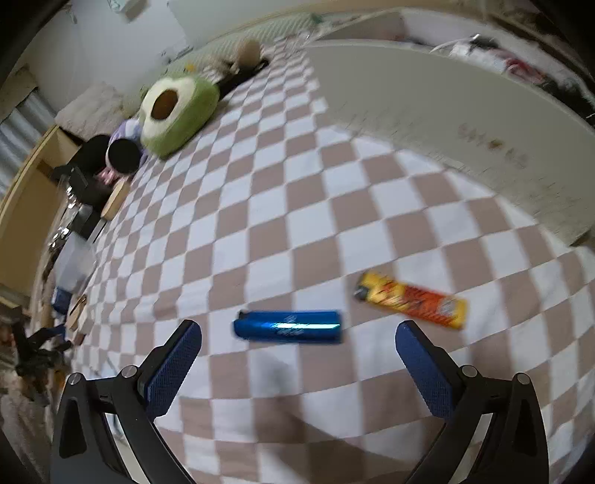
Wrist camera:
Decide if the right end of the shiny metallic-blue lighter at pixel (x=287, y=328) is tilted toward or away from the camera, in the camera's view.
toward the camera
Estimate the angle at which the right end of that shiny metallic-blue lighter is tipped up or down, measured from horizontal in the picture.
down by 1 degree
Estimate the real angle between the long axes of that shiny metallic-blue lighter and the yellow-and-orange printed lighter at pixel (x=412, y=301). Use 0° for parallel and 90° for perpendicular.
25 degrees
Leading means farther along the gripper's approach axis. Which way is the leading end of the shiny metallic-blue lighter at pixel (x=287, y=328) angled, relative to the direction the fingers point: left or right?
left
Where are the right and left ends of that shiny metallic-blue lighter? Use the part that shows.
(x=343, y=327) and (x=232, y=325)
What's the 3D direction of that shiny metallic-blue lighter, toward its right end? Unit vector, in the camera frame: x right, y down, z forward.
x=0.95, y=-0.11, z=-0.29
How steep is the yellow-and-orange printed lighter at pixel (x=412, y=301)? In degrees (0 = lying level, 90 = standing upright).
1 degree
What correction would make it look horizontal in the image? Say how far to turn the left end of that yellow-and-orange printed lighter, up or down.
turn it down by 19 degrees
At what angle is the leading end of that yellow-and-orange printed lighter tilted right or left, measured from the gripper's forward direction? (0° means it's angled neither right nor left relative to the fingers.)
left by 58 degrees
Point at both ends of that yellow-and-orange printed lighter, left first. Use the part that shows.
(x=358, y=281) and (x=466, y=319)
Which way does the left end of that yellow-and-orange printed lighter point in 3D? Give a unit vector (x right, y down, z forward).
x=-0.83, y=-0.26, z=0.49
